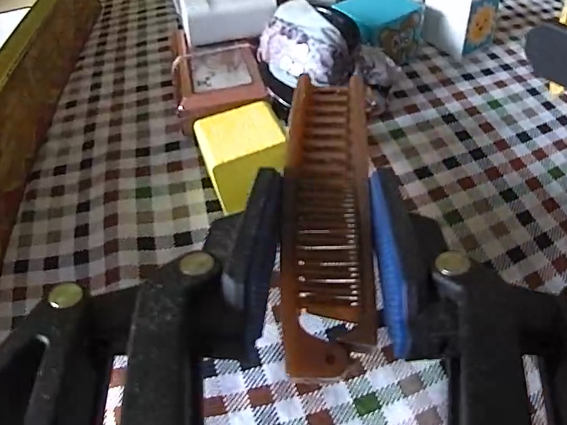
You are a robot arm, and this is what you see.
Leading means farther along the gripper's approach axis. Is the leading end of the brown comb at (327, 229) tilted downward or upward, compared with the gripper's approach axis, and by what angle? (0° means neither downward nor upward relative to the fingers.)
Up by 29°.
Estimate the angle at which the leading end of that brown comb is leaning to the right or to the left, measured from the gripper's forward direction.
Right by 2°.
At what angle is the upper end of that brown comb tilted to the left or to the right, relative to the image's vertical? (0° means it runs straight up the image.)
Right by 1°.
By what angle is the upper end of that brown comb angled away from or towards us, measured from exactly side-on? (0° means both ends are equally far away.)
Away by 29°.
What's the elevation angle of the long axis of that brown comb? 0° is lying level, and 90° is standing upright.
9°.
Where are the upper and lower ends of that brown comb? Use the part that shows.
(330, 75) and (323, 380)
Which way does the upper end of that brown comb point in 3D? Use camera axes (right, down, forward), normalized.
(0.08, -0.89, 0.45)
